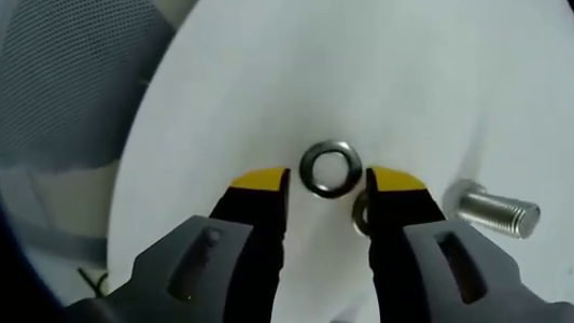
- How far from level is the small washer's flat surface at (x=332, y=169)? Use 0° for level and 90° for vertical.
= 1°
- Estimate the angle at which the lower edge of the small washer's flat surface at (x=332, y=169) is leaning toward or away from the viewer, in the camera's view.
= Away from the viewer by 7°
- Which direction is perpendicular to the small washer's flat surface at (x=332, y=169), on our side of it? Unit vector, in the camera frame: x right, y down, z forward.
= [-0.15, 0.09, -0.98]
